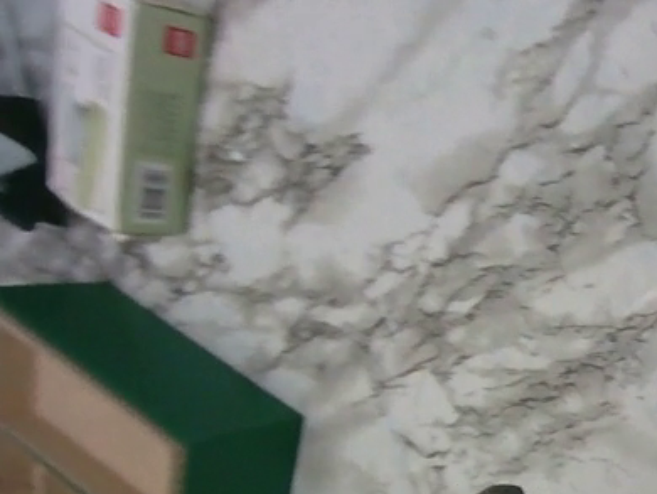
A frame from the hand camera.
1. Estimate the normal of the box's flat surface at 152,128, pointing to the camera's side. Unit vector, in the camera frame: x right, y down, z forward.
[0.55, 0.40, -0.73]
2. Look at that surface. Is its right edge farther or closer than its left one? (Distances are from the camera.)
Farther.
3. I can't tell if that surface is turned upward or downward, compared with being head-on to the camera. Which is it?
Down.
